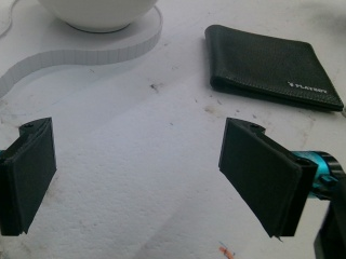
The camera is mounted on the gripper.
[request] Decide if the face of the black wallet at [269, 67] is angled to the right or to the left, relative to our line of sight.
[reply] To the right
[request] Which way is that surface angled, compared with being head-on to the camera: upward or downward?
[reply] Upward
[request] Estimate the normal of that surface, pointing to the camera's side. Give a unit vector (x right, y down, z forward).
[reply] [0.28, -0.61, -0.74]
